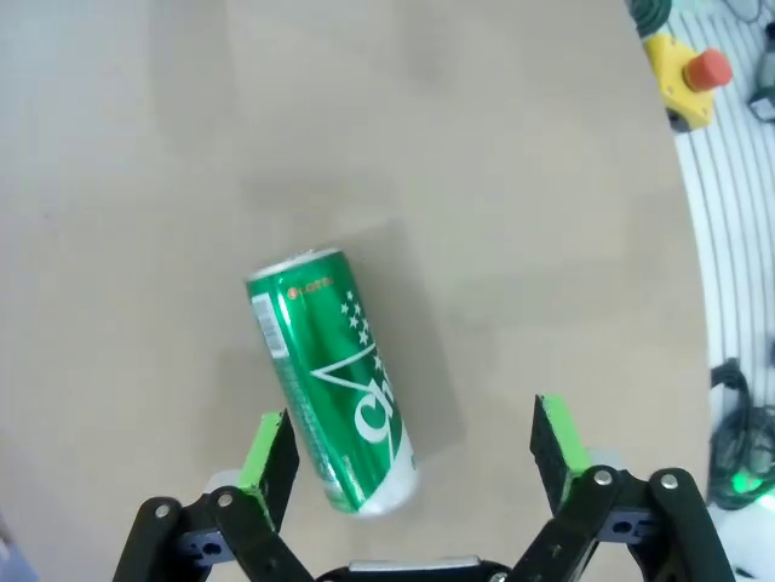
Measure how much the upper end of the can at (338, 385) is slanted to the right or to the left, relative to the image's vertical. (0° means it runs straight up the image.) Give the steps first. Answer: Ends: upper (295, 255); lower (385, 513)
Result: To the left by 19°
